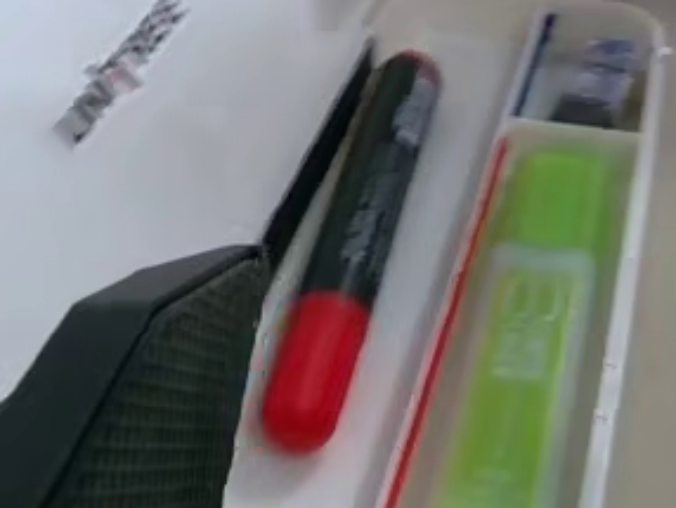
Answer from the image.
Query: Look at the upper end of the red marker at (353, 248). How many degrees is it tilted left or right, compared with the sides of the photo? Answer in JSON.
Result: {"direction": "right", "degrees": 17}
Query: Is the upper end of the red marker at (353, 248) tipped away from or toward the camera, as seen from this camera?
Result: away
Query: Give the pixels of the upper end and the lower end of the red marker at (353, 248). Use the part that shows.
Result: (413, 50) and (291, 451)
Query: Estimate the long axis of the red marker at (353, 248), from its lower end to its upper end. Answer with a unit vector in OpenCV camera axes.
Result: [0.24, -0.77, 0.60]
